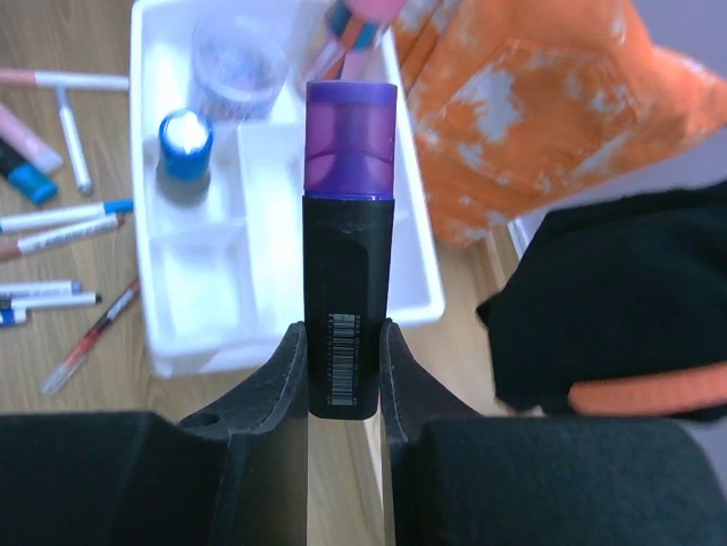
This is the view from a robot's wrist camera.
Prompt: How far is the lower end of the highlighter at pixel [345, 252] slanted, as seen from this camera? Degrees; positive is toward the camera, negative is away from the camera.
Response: -11

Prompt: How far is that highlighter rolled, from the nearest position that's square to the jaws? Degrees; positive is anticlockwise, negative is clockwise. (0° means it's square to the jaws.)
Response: -4

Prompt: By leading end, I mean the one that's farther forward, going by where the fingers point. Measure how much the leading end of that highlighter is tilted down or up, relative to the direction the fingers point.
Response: 52° up

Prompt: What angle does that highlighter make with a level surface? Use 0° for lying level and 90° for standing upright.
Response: 27°

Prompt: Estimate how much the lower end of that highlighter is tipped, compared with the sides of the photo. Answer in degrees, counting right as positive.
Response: -2

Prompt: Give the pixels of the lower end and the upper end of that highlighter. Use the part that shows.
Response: [338, 418] and [352, 81]

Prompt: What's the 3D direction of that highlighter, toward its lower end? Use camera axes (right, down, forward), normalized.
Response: [-0.05, 0.98, 0.20]

